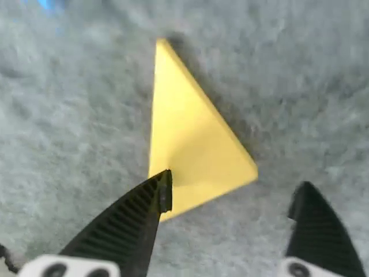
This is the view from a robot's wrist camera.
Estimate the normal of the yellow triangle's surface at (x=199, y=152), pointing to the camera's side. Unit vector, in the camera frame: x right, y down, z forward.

(-0.19, 0.47, -0.86)

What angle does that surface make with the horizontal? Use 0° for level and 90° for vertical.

3°

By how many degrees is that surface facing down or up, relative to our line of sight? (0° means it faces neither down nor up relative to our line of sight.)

down by 32°

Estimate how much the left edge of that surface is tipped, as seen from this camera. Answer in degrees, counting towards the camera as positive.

-9

